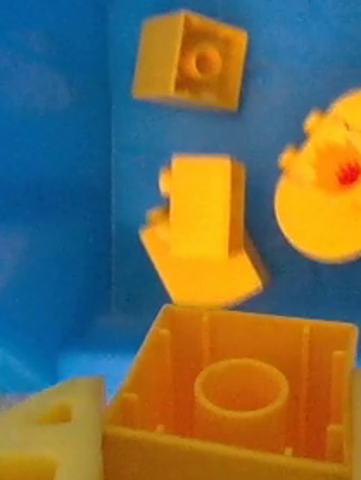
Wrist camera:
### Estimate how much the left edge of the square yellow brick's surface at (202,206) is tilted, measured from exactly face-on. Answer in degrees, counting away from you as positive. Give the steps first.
Normal (right, down, forward): [-0.26, 0.26, -0.93]
Result: 13

